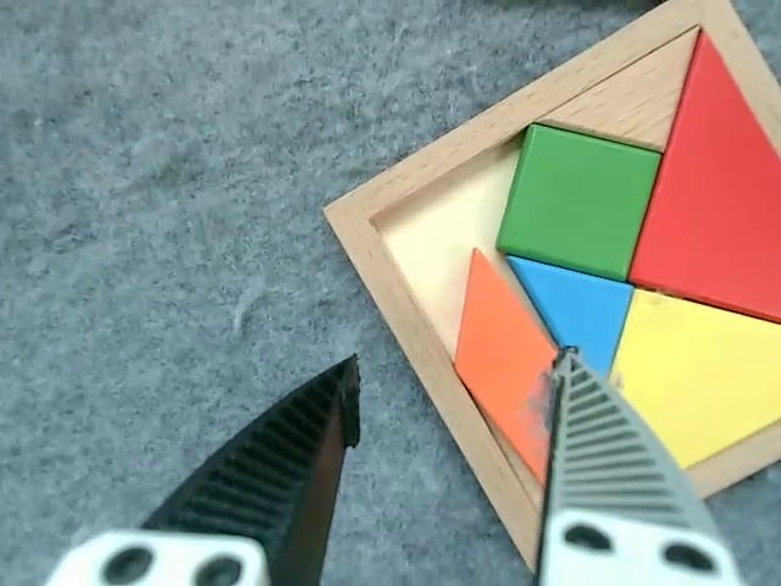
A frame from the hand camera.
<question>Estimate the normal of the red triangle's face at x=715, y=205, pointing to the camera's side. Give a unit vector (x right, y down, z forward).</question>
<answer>x=-0.07, y=0.01, z=-1.00</answer>
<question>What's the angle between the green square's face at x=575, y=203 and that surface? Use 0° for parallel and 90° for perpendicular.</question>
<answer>2°</answer>
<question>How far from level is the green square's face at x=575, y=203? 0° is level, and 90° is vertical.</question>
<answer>1°</answer>
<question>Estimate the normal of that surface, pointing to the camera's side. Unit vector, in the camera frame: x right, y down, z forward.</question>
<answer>x=-0.09, y=0.01, z=-1.00</answer>
